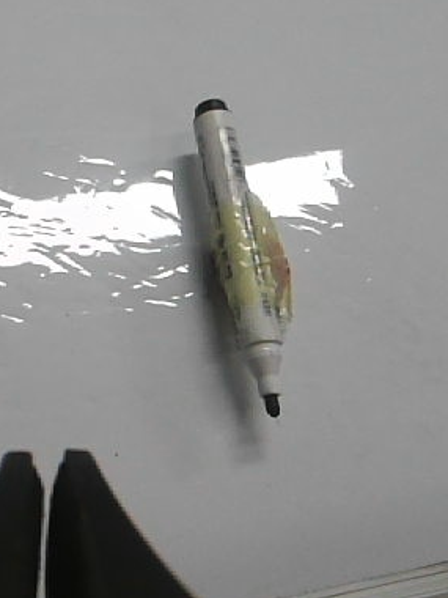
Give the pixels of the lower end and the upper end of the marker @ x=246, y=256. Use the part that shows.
x=284, y=415 and x=209, y=99
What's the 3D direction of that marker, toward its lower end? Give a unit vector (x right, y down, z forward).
[0.20, 0.94, -0.28]
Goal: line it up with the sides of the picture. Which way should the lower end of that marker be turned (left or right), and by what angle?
turn it 13 degrees left
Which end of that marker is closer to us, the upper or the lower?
the lower end
